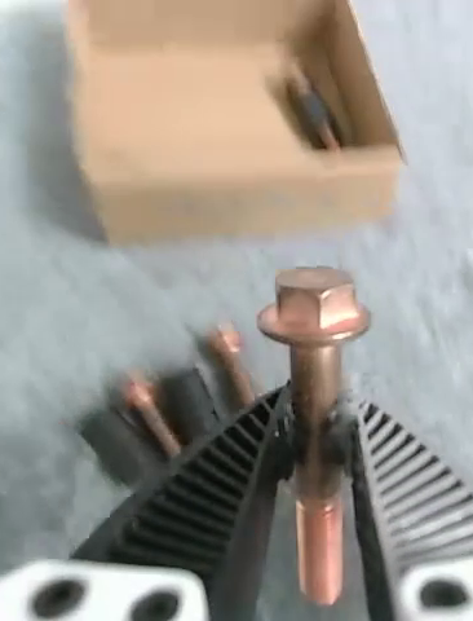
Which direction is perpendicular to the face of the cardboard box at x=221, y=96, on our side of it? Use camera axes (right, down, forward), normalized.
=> (-0.03, -0.41, -0.91)
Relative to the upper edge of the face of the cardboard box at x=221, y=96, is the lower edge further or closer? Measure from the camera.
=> closer
